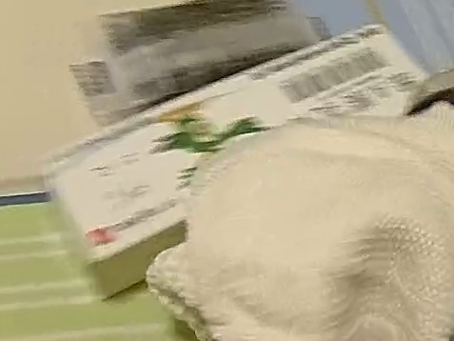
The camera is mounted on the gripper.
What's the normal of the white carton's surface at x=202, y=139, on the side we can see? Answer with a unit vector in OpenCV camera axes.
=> (0.07, -0.54, -0.84)
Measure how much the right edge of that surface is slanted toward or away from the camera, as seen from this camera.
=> 3° away from the camera
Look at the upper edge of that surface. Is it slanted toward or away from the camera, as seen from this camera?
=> away from the camera
